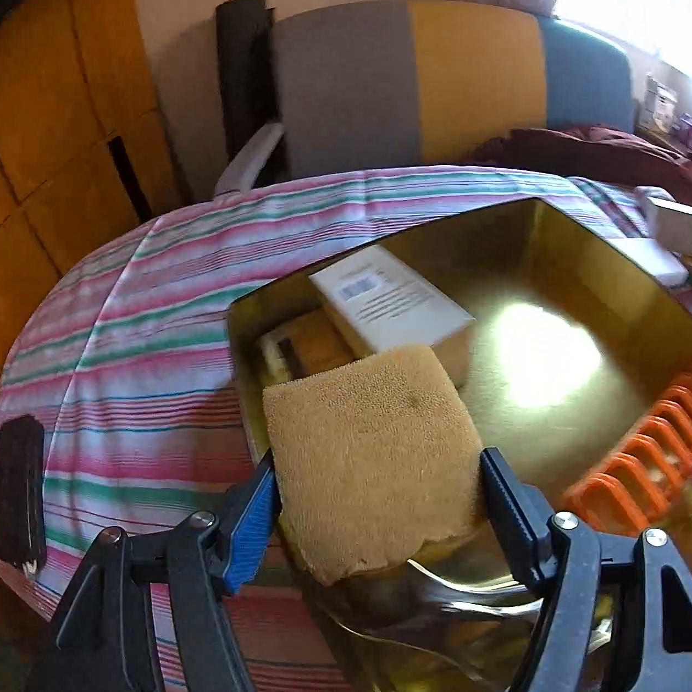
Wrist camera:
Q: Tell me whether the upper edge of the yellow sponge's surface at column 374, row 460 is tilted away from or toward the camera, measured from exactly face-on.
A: Away
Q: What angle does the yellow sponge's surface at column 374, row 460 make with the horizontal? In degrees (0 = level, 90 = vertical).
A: 4 deg
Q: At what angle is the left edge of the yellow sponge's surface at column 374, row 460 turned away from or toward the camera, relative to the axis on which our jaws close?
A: Away by 1 deg
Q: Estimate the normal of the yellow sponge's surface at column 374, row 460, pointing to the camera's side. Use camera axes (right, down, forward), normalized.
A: [-0.09, -0.62, -0.78]
